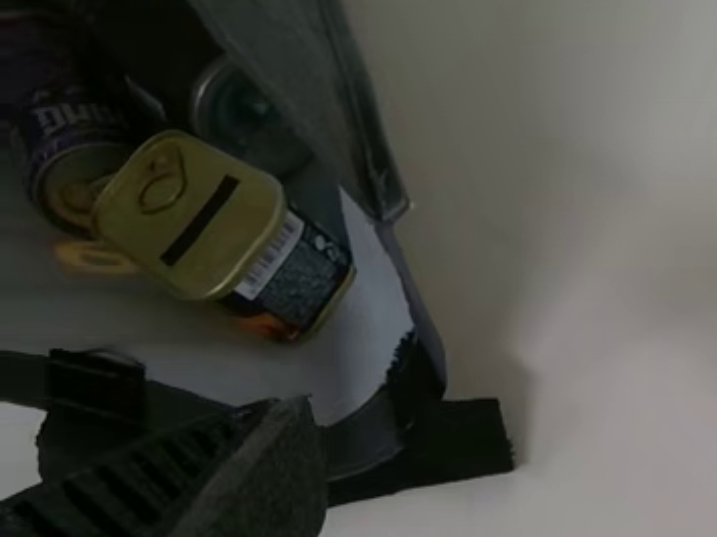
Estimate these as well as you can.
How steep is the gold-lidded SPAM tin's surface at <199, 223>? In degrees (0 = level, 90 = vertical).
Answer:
1°
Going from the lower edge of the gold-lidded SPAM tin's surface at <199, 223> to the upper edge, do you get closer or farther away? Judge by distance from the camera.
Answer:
Farther away
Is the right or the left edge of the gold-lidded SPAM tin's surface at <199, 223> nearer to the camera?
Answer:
Right
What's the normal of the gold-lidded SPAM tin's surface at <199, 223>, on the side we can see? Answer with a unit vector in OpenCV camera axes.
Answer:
[-0.58, -0.46, -0.67]
